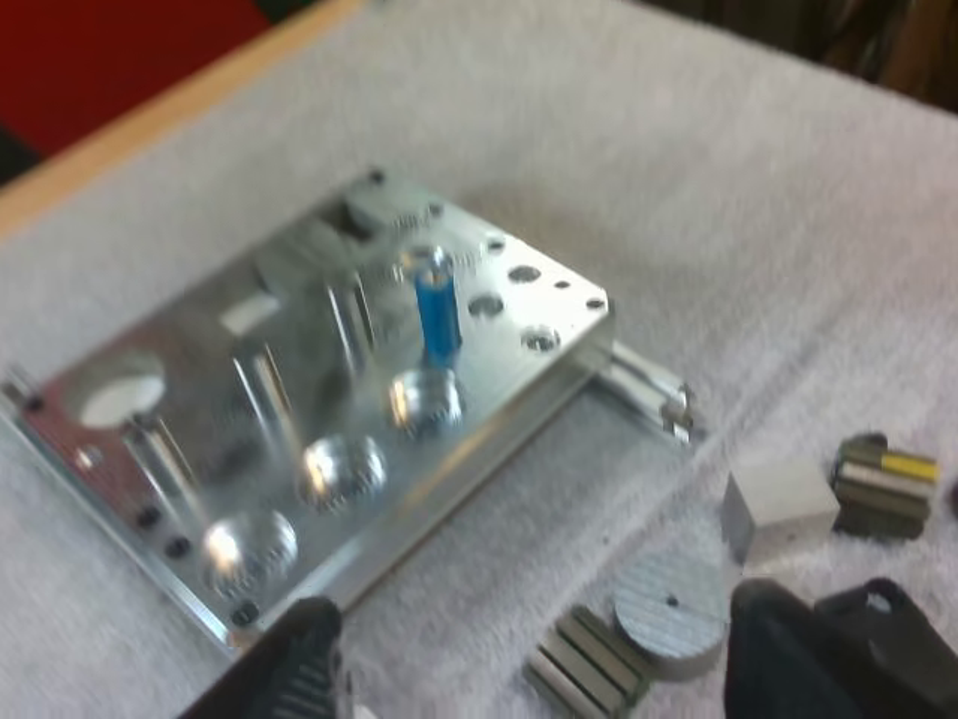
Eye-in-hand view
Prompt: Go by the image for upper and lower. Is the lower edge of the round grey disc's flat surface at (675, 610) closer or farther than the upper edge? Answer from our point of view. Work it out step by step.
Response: Normal (right, down, forward): x=-0.04, y=-0.65, z=-0.76
Result: closer

